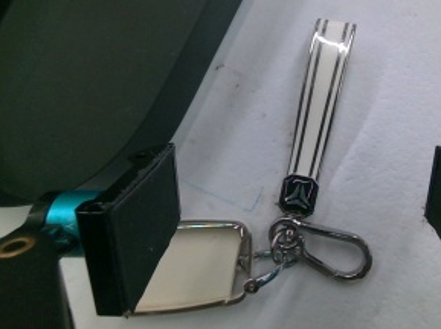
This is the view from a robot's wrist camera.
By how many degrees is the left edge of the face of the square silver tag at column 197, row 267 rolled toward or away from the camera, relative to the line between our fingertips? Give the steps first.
Normal (right, down, forward): (-0.28, -0.10, -0.96)
Line between the fingertips: (0.99, 0.01, -0.15)
Result: Away by 8°.
